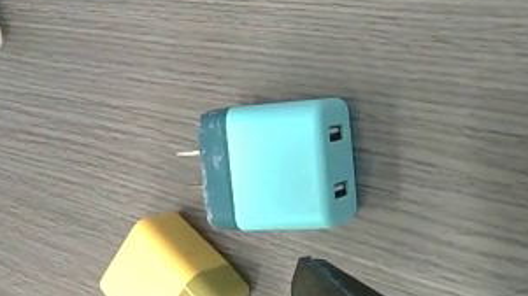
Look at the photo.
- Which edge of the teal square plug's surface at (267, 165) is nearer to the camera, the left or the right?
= Right
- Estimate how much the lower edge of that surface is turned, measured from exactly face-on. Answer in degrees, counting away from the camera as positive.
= 5
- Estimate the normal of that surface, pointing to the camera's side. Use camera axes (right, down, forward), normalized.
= (-0.45, 0.06, -0.89)
